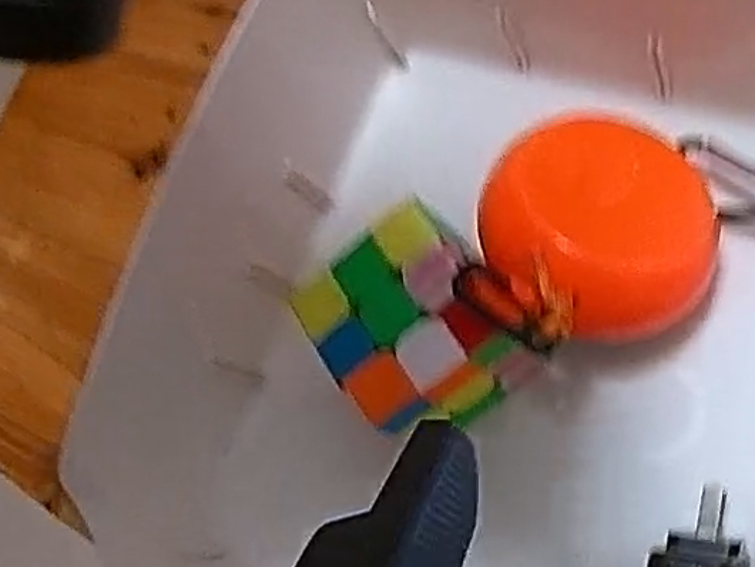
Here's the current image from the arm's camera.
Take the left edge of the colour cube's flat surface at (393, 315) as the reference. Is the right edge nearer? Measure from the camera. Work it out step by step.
Normal (right, down, forward): x=-0.44, y=-0.27, z=-0.85
Result: yes
